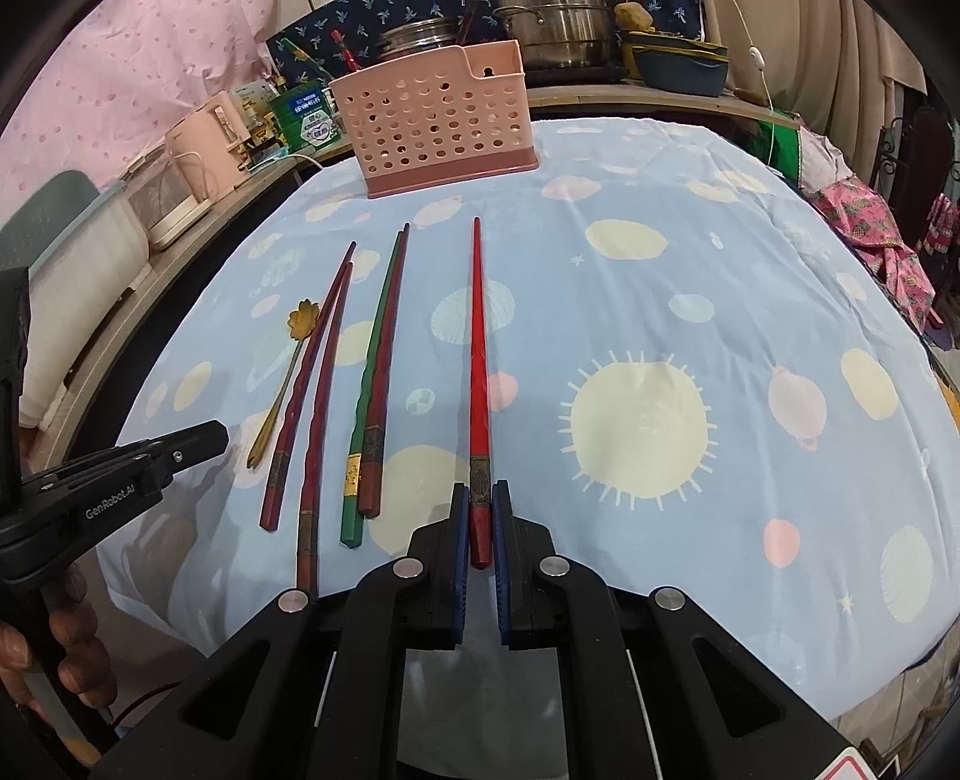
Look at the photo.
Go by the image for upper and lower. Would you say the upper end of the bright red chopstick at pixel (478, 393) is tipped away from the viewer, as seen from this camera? yes
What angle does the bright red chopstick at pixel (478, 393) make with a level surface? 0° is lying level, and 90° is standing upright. 3°
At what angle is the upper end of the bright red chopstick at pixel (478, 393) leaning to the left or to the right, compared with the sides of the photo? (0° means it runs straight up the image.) left by 1°
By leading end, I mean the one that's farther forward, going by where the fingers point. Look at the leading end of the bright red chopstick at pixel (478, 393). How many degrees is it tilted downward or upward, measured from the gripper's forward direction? up by 37°
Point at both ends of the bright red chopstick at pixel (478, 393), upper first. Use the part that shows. (477, 218) and (480, 568)
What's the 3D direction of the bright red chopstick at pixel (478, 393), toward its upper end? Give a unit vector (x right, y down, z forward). x=-0.01, y=-0.76, z=0.65
